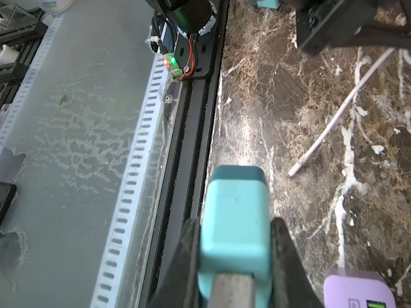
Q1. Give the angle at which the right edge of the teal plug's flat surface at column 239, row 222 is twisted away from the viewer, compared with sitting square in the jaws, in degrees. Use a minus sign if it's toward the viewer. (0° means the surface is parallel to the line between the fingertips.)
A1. 0

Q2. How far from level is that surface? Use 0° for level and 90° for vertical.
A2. 33 degrees.

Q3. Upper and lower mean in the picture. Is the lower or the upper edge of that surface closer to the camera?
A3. Lower.

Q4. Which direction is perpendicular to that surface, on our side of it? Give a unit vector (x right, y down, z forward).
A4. (-0.09, -0.63, -0.77)

